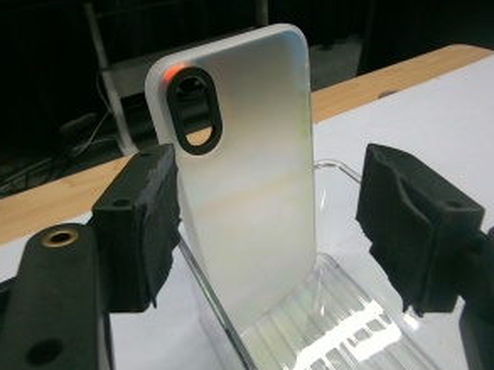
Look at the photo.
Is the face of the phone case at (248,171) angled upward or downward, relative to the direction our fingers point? down
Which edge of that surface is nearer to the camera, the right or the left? left
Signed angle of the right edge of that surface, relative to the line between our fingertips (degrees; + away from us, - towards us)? 36
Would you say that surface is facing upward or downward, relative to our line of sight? down
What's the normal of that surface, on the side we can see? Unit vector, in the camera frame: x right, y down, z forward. (0.60, 0.36, -0.71)
